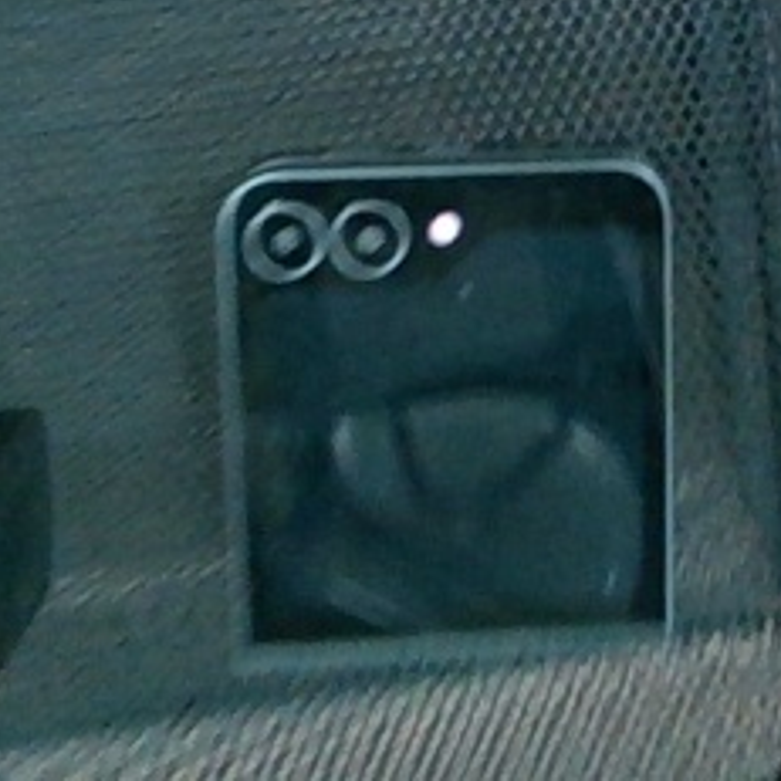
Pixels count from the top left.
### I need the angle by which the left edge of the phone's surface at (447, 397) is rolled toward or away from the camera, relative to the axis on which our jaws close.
3° toward the camera

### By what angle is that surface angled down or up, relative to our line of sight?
23° down

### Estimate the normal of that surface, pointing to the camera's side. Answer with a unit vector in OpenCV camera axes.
x=-0.03, y=0.39, z=-0.92

